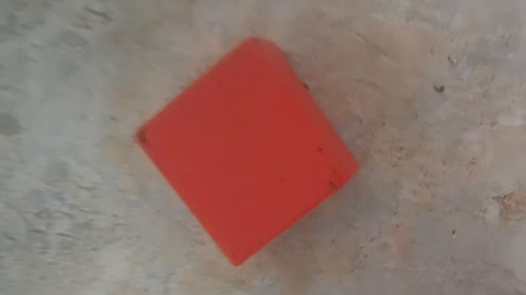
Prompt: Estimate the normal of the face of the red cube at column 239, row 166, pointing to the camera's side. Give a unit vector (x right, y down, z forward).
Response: (-0.33, 0.11, -0.94)

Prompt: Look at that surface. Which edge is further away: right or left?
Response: Left

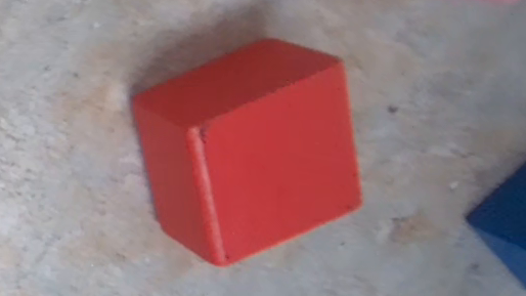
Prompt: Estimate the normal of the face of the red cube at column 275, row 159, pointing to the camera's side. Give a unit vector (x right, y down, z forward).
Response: (0.68, 0.37, -0.63)

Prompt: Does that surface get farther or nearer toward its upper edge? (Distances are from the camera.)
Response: Nearer

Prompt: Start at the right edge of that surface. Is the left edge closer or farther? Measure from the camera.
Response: Closer

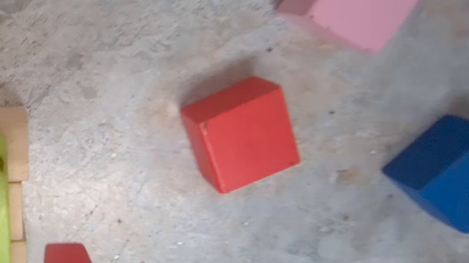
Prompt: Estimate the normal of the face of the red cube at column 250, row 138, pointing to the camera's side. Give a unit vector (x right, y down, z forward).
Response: (0.50, 0.37, -0.79)

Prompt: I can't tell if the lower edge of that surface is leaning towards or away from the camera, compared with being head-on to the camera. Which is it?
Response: Away

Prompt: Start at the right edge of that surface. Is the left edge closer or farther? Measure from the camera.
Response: Closer

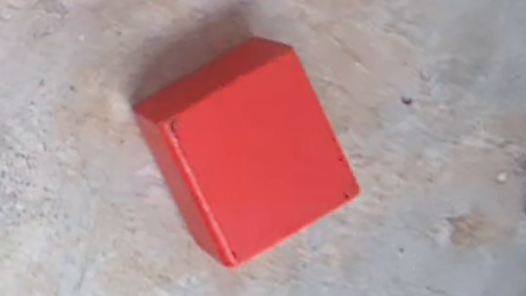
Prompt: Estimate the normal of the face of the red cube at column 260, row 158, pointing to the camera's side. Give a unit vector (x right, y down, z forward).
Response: (0.45, 0.22, -0.86)

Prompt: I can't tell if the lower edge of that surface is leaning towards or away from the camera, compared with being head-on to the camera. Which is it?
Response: Away

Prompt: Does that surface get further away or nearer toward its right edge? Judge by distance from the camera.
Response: Further away

